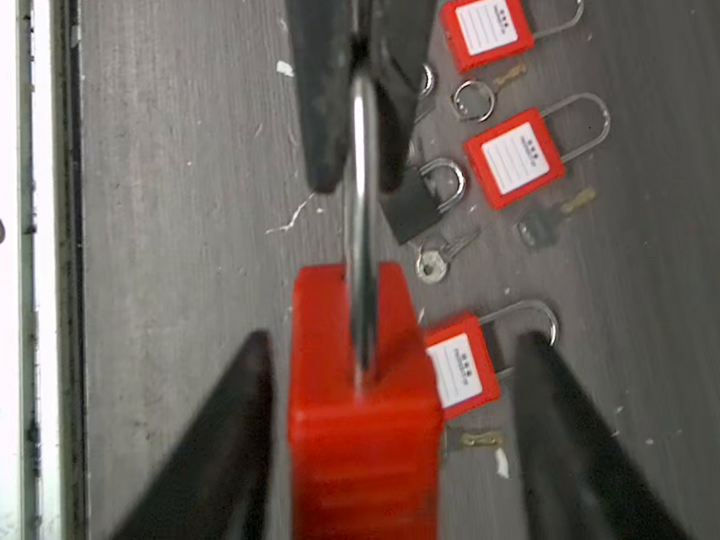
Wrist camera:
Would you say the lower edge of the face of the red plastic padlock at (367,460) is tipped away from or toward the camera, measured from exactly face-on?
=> Away
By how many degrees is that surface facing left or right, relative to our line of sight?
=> Right by 8 degrees
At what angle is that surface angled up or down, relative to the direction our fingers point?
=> Up by 16 degrees
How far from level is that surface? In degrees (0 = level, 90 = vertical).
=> 24 degrees
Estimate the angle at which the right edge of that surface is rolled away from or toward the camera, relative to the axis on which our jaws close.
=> Away by 7 degrees
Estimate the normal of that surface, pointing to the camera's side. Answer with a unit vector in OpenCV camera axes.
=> (0.08, 0.53, -0.85)
